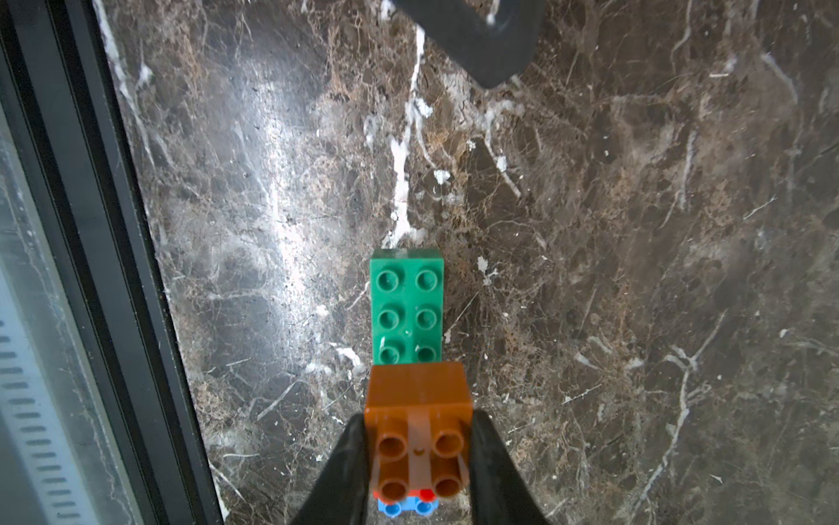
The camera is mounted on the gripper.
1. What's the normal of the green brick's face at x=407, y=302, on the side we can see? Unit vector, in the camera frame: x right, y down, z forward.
(0.02, 0.21, -0.98)
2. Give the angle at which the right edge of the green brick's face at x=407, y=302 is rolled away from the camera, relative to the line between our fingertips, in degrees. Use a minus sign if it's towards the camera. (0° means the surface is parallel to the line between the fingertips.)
1
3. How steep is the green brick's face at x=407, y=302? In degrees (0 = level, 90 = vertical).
3°
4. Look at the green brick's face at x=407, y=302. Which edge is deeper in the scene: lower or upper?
The lower edge
